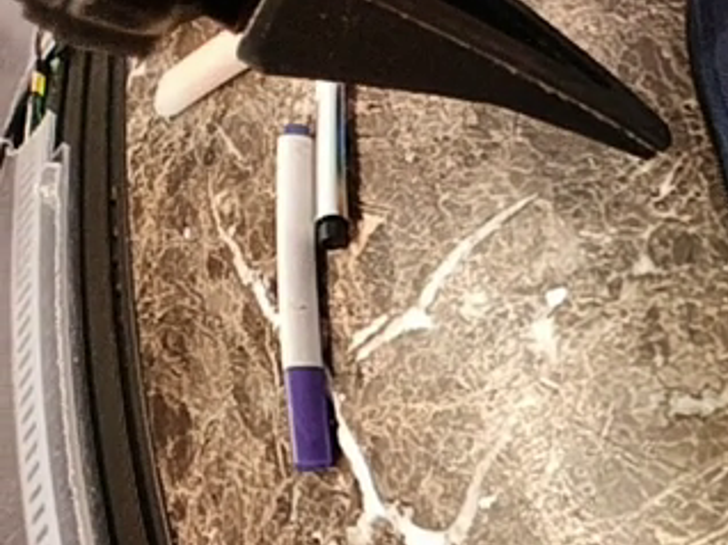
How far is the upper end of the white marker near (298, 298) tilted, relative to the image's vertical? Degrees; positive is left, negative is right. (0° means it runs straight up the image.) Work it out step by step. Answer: Ends: upper (294, 124); lower (315, 471)
Result: 3
